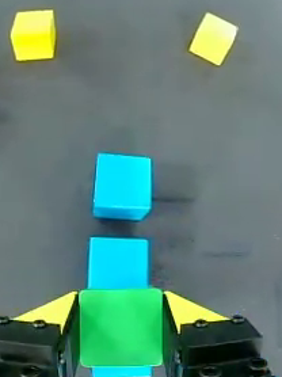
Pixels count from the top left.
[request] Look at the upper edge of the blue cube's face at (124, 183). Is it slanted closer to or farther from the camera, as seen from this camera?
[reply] Farther
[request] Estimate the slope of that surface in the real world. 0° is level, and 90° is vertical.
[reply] 1°
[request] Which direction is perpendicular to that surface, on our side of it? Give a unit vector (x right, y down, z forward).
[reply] (0.16, -0.28, -0.95)
